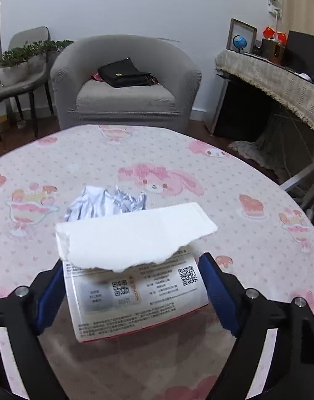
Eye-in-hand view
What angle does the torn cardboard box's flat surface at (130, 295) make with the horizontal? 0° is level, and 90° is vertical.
11 degrees

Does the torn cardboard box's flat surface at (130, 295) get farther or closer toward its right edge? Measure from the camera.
farther

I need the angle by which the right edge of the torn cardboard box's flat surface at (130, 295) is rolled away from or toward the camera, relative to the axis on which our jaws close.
away from the camera by 12 degrees

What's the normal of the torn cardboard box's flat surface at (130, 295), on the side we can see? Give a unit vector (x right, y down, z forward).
[0.30, -0.55, -0.78]

